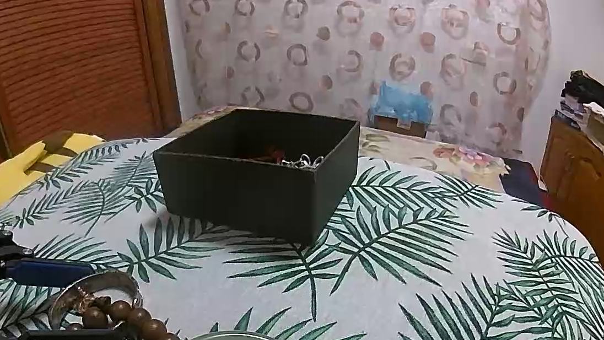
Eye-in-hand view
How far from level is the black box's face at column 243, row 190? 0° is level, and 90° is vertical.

89°

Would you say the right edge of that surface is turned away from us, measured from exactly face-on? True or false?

false

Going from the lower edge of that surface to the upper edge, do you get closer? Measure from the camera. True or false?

true

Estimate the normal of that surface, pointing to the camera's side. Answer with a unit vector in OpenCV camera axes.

(-0.36, 0.40, -0.84)

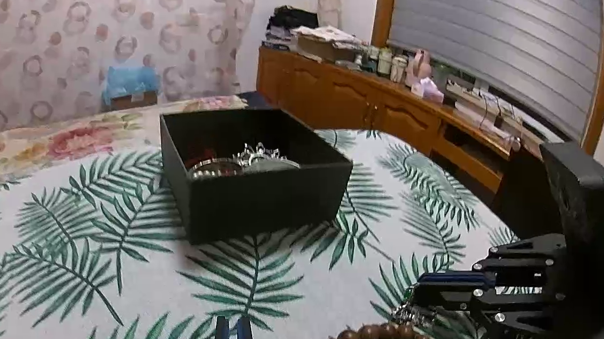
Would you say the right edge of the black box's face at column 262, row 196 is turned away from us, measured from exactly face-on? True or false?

true

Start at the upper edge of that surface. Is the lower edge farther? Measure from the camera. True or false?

true

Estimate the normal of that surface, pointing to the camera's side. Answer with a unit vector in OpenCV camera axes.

(0.49, 0.52, -0.70)

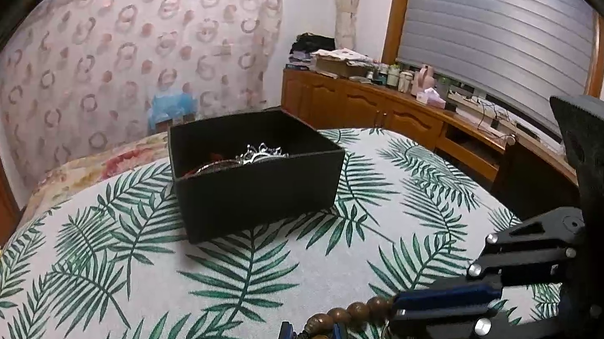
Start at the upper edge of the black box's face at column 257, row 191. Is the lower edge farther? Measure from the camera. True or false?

true

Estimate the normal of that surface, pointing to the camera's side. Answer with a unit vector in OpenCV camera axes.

(0.46, 0.48, -0.75)

